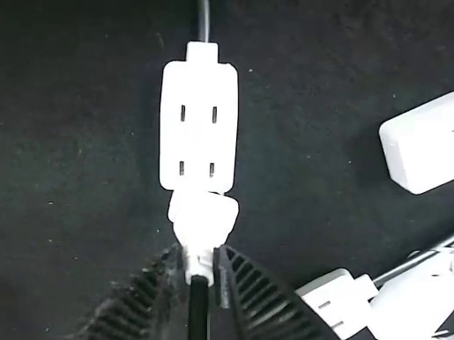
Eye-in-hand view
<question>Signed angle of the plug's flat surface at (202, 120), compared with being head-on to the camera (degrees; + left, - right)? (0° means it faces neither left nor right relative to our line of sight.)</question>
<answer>0</answer>
